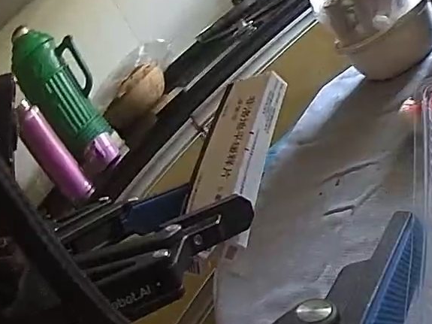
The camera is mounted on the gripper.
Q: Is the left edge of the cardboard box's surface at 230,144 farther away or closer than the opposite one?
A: Farther away
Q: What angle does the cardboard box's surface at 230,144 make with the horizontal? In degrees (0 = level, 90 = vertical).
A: 24°
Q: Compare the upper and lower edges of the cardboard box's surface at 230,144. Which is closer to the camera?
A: Lower
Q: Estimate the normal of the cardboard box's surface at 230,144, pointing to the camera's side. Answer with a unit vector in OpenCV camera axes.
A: [-0.70, -0.45, -0.56]
